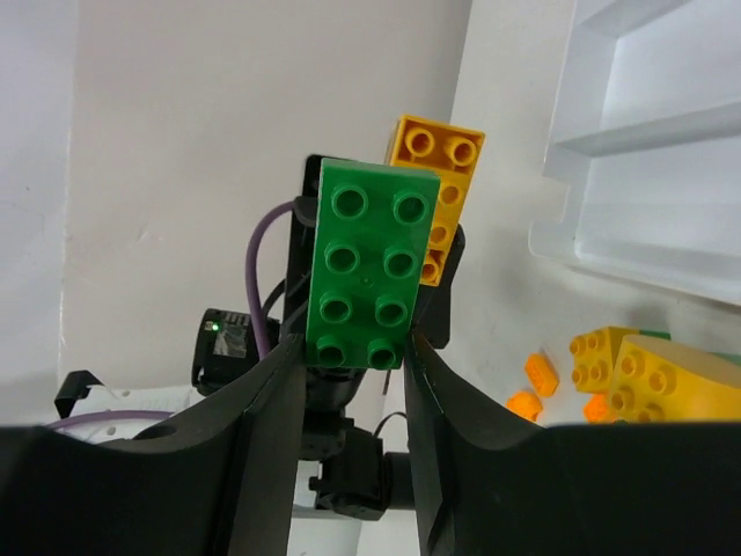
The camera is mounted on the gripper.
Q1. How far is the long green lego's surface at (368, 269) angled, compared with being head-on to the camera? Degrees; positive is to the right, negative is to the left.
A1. -2

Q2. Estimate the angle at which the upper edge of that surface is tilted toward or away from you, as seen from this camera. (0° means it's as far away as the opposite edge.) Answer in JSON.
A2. {"direction": "toward", "degrees": 23}

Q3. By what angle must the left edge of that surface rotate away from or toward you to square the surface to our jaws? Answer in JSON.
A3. {"turn": "toward", "degrees": 1}

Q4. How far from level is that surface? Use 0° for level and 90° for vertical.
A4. 83 deg

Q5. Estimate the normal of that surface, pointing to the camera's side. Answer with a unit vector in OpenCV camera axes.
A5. x=-0.03, y=0.41, z=-0.91

